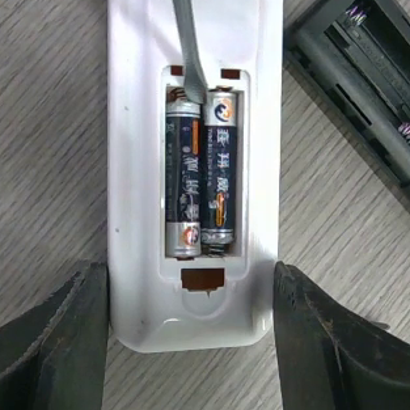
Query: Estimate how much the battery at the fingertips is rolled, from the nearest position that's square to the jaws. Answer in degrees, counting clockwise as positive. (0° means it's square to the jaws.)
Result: 0
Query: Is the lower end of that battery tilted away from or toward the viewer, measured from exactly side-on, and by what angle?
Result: 3 degrees away from the viewer
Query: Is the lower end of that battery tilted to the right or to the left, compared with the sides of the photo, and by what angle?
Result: 0 degrees
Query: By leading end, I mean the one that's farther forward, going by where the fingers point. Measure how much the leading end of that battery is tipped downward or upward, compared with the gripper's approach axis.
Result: 47 degrees upward
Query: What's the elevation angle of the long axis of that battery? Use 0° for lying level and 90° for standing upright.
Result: 3 degrees
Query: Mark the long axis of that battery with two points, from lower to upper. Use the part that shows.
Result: (182, 256) and (181, 98)
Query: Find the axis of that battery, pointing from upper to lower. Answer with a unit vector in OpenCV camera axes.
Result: x=0.00, y=0.99, z=0.11
